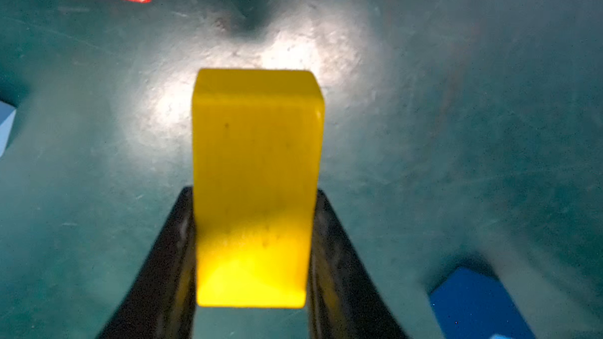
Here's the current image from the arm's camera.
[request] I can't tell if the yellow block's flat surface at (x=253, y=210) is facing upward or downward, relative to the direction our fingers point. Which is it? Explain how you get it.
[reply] Normal (right, down, forward): [0.20, 0.60, -0.78]
Fingers: [-0.14, -0.73, 0.67]
Result: Upward
